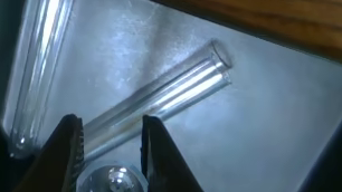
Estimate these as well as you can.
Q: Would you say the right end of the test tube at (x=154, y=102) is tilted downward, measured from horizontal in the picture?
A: no
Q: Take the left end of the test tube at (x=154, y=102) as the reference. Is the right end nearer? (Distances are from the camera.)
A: yes
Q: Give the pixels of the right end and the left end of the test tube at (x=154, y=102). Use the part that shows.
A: (x=230, y=58) and (x=78, y=146)
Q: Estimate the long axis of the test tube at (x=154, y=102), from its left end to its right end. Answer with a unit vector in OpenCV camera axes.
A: x=0.83, y=-0.49, z=-0.26
